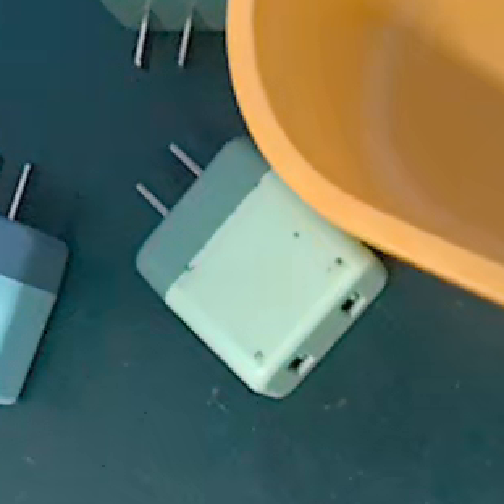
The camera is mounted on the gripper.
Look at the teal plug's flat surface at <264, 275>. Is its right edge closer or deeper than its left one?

closer

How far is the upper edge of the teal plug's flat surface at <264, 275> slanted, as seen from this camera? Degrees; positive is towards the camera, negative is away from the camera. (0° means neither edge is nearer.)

-11

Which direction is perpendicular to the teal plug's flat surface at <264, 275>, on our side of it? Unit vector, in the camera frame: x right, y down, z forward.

[-0.32, -0.21, -0.93]

